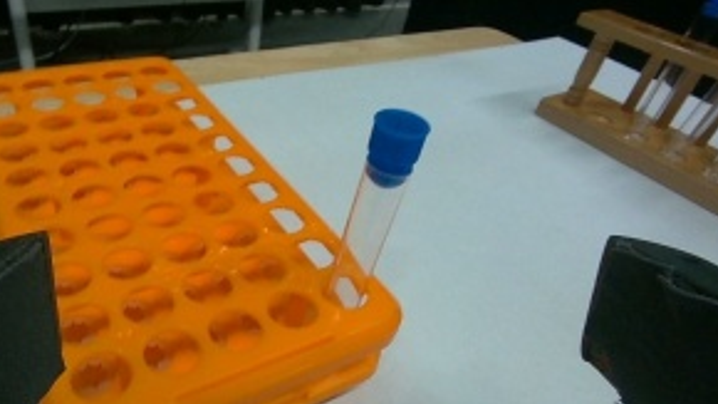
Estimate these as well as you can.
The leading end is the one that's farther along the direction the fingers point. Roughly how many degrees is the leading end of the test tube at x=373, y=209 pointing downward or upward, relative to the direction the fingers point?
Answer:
63° downward.
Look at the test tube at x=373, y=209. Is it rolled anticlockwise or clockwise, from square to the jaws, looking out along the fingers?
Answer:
Clockwise.
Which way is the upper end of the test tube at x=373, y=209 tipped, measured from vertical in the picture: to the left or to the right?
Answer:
To the right.
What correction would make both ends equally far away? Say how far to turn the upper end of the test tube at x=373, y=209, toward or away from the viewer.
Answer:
Turn it 41° away from the viewer.
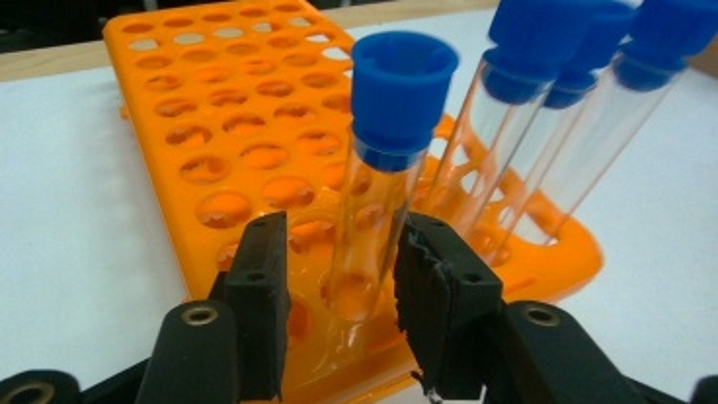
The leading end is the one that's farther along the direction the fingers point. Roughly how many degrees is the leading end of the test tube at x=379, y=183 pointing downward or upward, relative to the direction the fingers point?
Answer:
55° downward.
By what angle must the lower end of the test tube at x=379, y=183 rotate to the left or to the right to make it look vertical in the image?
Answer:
Turn it 12° to the right.
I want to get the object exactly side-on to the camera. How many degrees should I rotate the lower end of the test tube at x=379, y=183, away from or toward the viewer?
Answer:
Turn it 51° toward the viewer.
